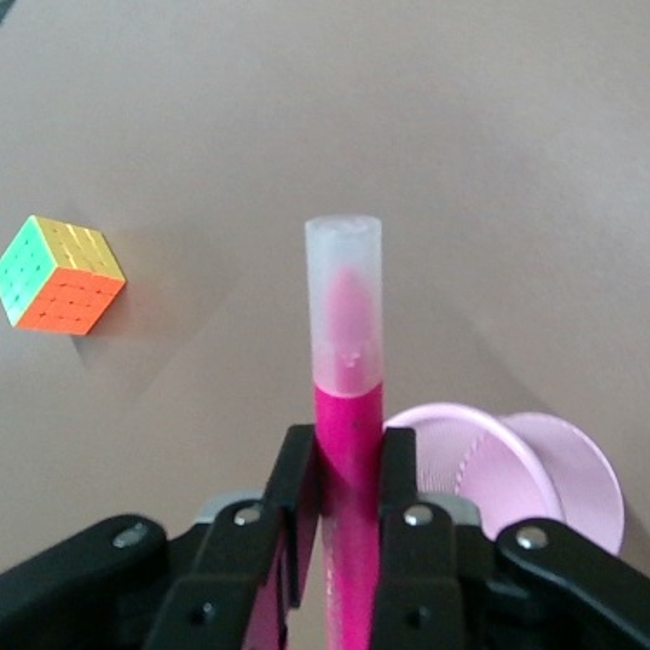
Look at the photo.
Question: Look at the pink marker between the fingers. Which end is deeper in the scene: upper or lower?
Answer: the lower end

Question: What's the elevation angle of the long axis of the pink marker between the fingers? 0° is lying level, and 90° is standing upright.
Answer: 25 degrees

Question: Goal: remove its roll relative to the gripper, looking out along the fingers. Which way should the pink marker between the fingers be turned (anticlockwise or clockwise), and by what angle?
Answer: 0 degrees

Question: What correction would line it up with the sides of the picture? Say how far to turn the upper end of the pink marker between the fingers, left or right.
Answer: turn it 2 degrees right

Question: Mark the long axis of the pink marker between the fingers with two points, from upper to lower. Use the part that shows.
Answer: <342, 216> and <356, 649>

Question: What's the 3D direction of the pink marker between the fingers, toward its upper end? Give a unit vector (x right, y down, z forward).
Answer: (-0.04, -0.92, -0.38)

